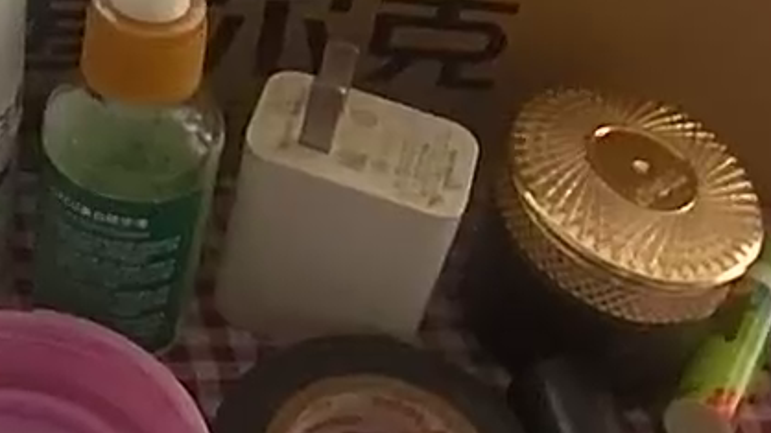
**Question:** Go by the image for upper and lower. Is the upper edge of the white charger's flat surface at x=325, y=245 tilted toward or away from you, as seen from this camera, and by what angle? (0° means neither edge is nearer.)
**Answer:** 42 degrees toward me.

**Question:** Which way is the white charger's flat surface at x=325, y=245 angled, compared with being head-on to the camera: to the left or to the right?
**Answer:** To the left.

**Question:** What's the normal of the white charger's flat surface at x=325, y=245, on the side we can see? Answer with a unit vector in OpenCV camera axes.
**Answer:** x=-0.18, y=0.64, z=-0.75

